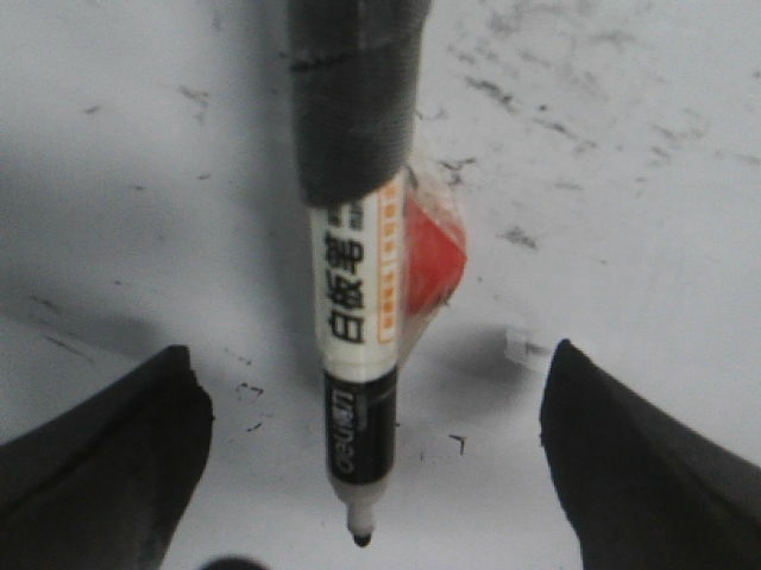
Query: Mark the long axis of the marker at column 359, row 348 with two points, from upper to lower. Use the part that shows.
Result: column 361, row 170 and column 357, row 546
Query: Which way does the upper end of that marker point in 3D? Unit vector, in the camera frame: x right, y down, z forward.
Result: (0.02, -0.85, -0.53)
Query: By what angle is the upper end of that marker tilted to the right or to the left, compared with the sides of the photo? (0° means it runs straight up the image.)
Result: right by 1 deg
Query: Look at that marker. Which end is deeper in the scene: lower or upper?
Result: lower
